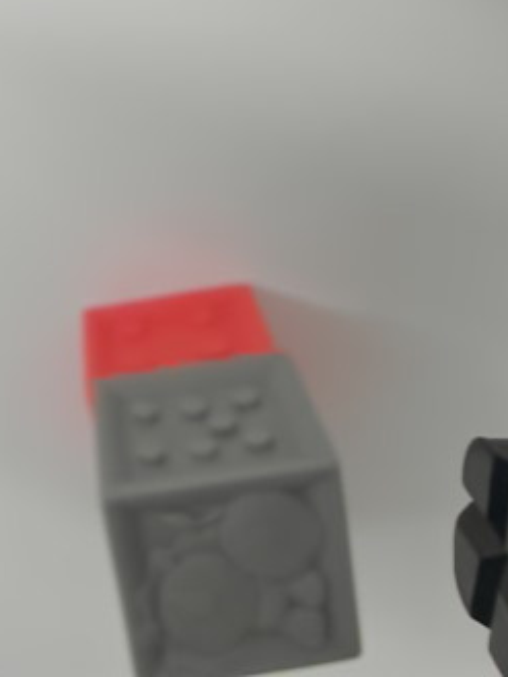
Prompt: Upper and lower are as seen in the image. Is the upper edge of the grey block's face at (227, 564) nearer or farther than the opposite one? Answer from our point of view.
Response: nearer

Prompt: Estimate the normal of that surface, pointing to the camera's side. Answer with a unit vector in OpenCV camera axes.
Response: [0.15, 0.32, -0.93]

